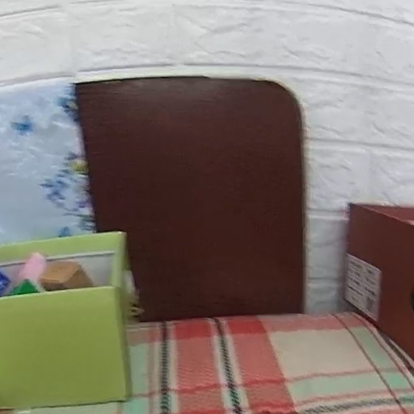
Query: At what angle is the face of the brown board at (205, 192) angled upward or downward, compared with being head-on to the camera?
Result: 4 degrees downward
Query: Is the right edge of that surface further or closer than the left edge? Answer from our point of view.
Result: further
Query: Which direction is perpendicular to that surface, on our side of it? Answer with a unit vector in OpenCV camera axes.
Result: x=0.14, y=0.09, z=-0.99
